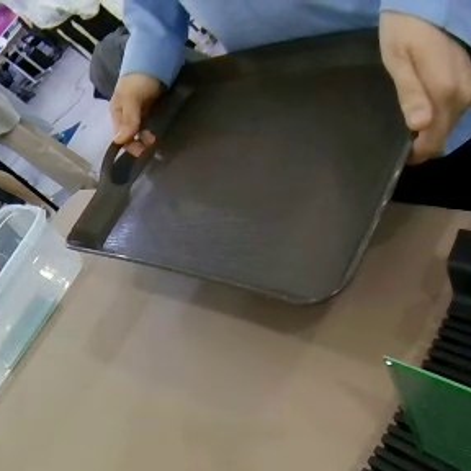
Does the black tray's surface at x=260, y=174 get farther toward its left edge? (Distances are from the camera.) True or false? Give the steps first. Normal (right, down, forward): [-0.58, -0.59, -0.55]
Result: true
